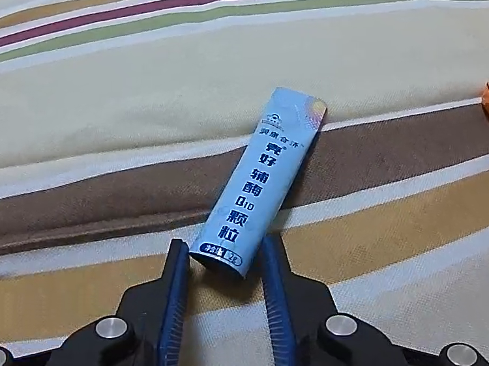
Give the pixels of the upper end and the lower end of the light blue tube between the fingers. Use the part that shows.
(x=304, y=92) and (x=216, y=270)
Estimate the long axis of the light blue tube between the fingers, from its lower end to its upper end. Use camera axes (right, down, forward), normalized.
x=0.38, y=-0.72, z=0.58
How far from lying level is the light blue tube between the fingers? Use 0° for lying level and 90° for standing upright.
4 deg
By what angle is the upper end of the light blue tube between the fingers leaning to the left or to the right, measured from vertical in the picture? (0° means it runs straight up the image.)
Right by 26 deg
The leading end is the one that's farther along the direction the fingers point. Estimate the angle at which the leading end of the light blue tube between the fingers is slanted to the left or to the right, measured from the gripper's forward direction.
Right by 28 deg
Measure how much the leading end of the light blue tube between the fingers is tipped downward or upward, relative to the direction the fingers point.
Up by 33 deg
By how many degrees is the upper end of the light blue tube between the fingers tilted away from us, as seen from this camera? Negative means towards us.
39
